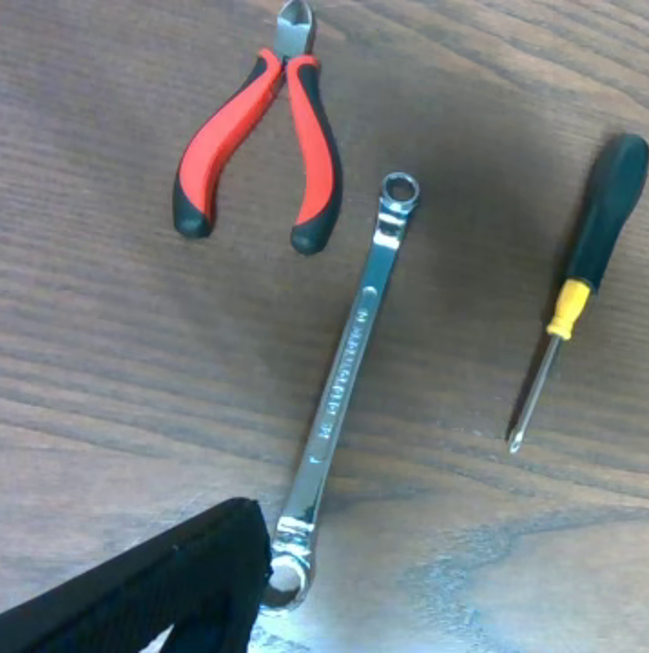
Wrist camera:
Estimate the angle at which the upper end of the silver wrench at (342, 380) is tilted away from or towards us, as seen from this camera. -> 5 degrees away from us
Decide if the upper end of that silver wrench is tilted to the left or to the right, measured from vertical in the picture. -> to the right
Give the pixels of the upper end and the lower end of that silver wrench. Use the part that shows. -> (408, 174) and (270, 612)
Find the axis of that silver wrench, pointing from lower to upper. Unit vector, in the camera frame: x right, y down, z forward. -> x=0.29, y=-0.94, z=0.16
